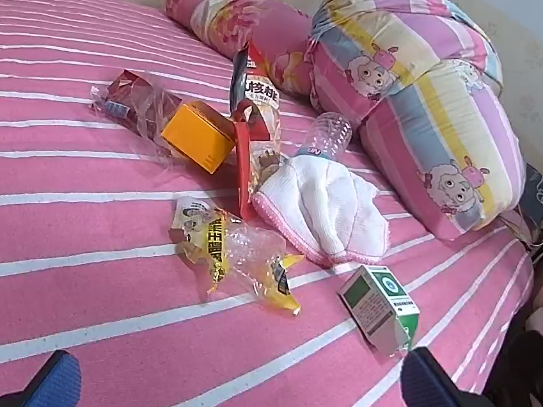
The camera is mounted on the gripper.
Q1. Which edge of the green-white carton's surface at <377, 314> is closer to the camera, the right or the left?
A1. the right edge

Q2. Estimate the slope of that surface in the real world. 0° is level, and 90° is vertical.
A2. 87°

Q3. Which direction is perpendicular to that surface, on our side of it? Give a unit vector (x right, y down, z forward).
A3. x=-0.74, y=-0.17, z=-0.65

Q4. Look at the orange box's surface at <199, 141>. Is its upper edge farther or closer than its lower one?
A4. closer

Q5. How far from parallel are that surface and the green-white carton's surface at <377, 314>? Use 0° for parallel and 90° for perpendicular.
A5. 54°

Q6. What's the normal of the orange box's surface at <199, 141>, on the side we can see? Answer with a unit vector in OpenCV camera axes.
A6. x=-0.03, y=0.30, z=-0.95

